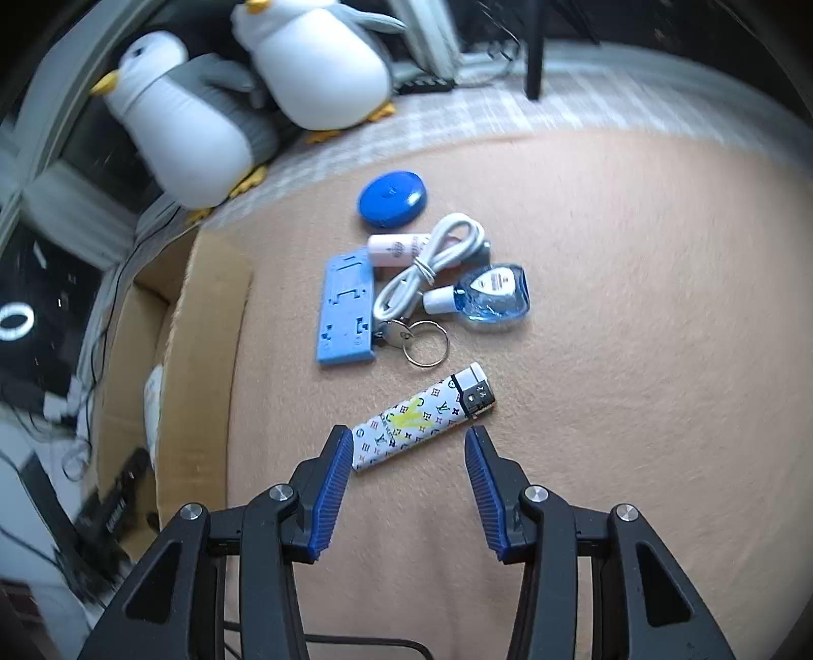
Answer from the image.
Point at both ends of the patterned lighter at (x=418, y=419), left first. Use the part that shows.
(x=346, y=455) and (x=488, y=380)
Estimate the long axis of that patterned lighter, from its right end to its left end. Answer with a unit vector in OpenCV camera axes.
[-0.85, 0.51, 0.11]
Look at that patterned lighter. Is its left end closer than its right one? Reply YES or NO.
NO
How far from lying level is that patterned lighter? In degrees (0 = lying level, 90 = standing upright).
0 degrees
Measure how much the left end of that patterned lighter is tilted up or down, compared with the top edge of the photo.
down by 28 degrees
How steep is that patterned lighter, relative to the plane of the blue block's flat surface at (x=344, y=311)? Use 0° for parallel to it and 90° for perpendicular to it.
2 degrees
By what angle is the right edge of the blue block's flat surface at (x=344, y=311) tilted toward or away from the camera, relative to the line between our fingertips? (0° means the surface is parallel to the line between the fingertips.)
toward by 22 degrees
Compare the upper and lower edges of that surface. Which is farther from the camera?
upper
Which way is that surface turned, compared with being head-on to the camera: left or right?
left
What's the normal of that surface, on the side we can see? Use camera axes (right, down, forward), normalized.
[-0.38, -0.40, -0.84]
